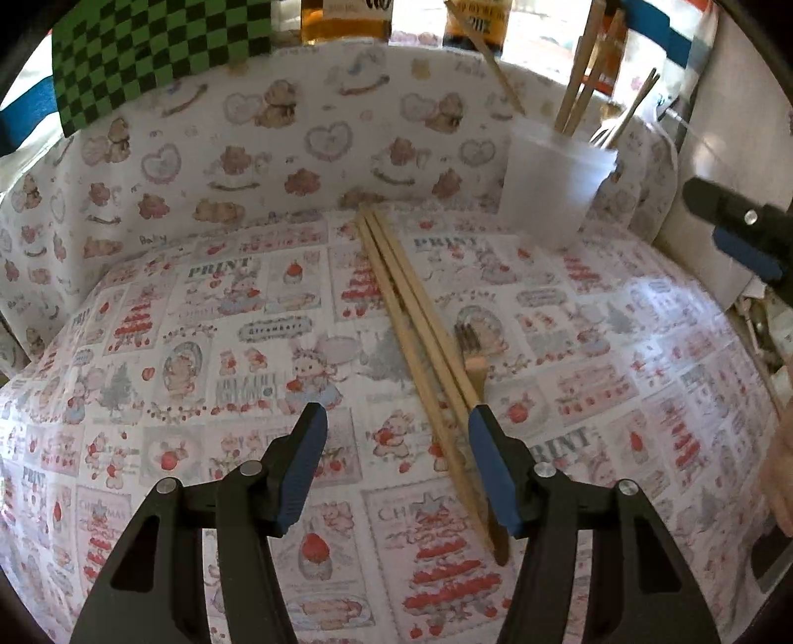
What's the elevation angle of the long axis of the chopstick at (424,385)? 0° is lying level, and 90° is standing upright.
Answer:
1 degree.
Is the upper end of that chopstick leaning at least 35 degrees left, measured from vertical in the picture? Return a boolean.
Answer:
False
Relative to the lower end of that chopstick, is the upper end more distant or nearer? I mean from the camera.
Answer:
More distant.
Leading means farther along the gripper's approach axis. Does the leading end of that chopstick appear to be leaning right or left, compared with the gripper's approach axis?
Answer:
Left.
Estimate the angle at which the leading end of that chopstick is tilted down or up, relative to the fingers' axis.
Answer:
Up by 36 degrees.
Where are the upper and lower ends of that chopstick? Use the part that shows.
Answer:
(358,216) and (487,553)
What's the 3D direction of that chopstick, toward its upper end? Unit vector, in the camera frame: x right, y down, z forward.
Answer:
[-0.28, -0.74, 0.62]
